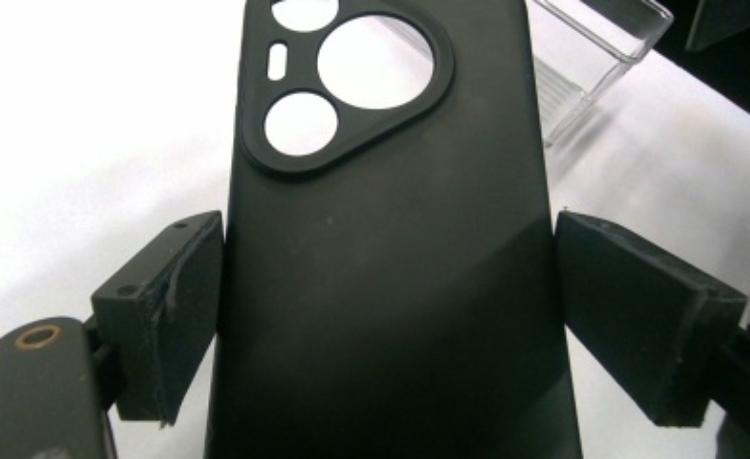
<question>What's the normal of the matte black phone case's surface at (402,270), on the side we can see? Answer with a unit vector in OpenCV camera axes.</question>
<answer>[0.01, -0.23, -0.97]</answer>
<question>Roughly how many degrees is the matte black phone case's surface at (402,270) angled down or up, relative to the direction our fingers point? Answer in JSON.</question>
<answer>{"direction": "up", "degrees": 31}</answer>
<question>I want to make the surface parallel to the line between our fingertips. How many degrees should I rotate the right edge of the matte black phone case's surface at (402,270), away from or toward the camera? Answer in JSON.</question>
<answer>{"turn": "away", "degrees": 3}</answer>
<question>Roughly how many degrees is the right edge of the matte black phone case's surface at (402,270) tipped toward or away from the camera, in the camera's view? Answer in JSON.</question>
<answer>{"direction": "away", "degrees": 5}</answer>
